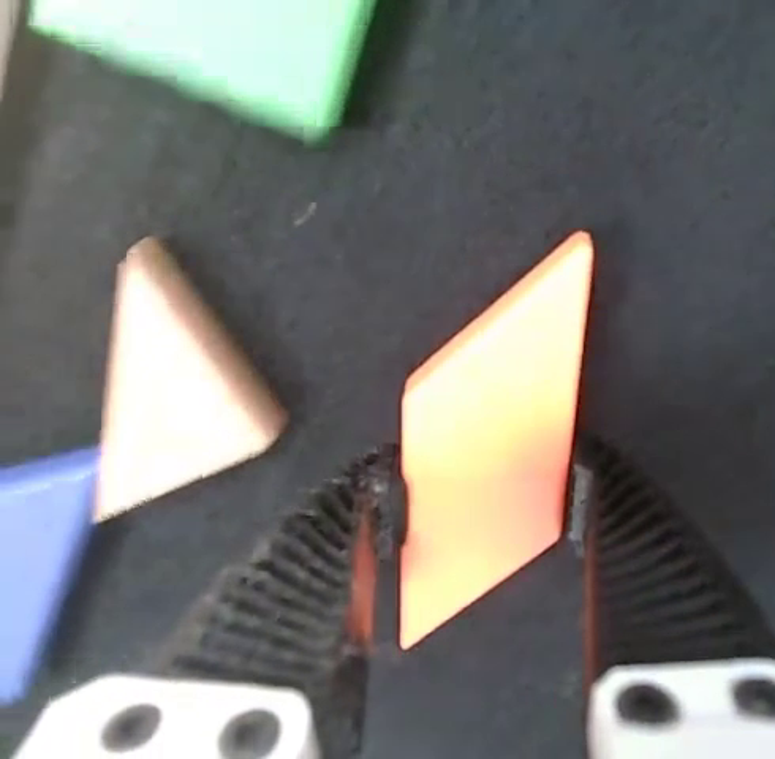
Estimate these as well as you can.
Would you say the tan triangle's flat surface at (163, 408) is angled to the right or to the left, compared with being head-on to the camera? to the left
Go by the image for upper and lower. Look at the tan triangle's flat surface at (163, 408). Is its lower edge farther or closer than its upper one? farther
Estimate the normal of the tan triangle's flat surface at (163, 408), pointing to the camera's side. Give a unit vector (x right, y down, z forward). (-0.13, 0.41, -0.90)
